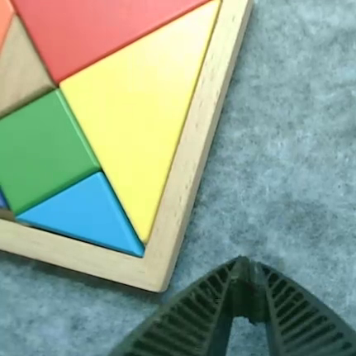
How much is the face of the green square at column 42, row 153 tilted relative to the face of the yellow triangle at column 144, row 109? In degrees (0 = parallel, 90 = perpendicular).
1 degree
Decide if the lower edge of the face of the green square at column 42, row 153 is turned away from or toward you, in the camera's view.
Toward
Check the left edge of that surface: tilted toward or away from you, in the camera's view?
Away
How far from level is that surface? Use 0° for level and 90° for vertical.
1 degree
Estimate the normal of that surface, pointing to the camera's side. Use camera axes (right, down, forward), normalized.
(-0.25, -0.19, -0.95)
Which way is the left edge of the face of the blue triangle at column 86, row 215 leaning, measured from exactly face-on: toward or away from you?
Away
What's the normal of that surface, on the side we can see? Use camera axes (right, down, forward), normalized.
(-0.25, -0.16, -0.96)
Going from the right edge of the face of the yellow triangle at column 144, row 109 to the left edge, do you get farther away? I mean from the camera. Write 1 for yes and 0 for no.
1
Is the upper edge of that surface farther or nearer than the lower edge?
Farther
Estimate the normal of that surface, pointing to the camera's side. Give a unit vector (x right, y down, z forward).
(-0.23, -0.19, -0.95)
